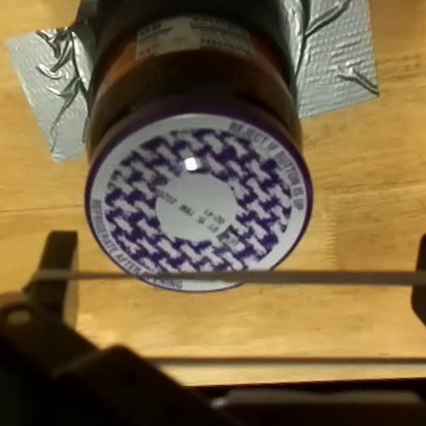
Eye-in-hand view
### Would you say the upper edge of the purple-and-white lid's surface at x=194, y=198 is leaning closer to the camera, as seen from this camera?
yes

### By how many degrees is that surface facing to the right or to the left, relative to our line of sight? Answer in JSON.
{"direction": "right", "degrees": 1}

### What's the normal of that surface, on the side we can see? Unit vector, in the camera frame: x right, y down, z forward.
(0.03, 0.59, -0.81)

